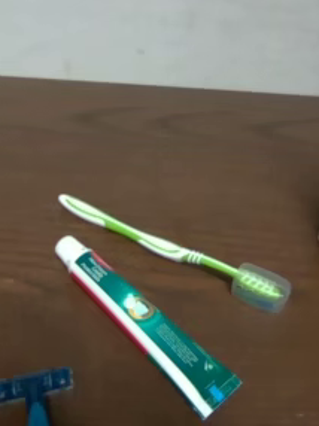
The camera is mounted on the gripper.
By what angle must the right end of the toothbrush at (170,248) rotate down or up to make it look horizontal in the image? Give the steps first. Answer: Ends: right (288,297); left (57,201)
Result: Turn it 23° up
